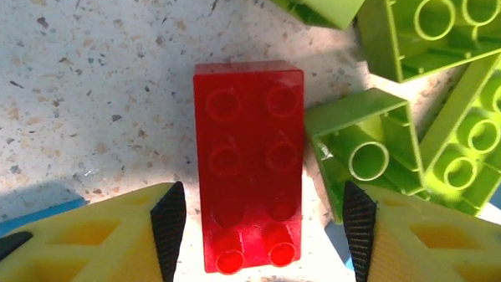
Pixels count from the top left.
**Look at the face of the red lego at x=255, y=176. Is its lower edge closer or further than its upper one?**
further

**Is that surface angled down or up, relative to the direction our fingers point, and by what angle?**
up by 15 degrees

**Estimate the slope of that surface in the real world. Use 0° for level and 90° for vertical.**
1 degree

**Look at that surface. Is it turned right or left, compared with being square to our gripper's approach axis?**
right

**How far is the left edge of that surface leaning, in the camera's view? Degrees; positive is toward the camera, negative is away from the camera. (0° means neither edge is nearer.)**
10

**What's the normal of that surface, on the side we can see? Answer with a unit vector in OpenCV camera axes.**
(0.13, 0.38, -0.92)

